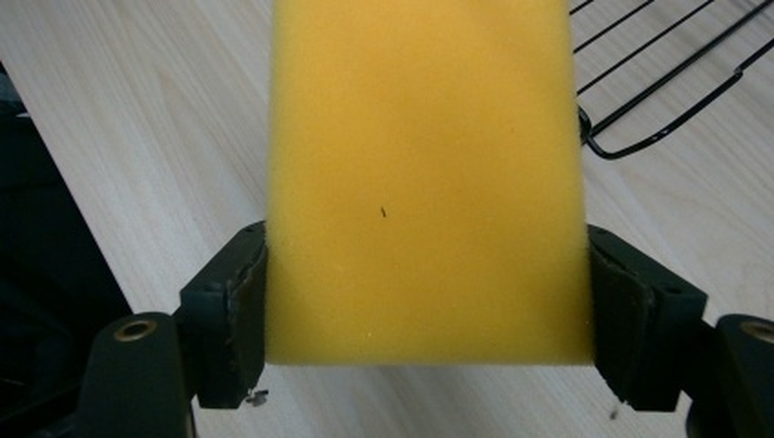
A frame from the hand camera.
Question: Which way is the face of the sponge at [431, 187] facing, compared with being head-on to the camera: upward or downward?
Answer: upward

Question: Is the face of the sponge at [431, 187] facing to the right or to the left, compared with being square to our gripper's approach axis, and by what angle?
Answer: to the left by 1 degree

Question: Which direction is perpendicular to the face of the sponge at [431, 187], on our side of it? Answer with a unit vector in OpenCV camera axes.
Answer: [-0.01, -0.09, -1.00]

